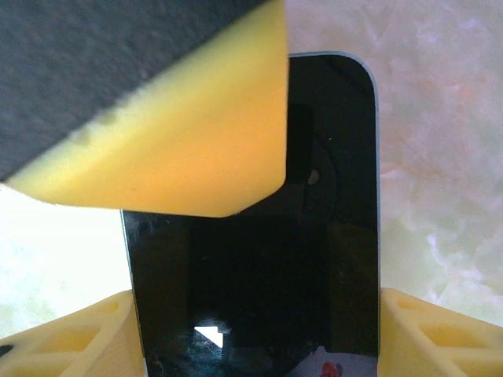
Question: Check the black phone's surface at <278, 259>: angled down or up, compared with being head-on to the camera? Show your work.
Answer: Normal (right, down, forward): x=-0.01, y=0.11, z=-0.99
Result: down

